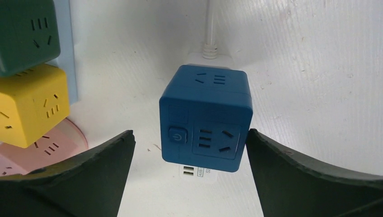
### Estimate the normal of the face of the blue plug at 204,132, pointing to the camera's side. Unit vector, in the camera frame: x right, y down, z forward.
x=-0.16, y=0.47, z=-0.87

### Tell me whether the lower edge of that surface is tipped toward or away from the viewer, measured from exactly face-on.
away from the viewer

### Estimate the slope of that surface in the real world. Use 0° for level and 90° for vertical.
3 degrees

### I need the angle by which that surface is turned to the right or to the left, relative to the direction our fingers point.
10 degrees to the left

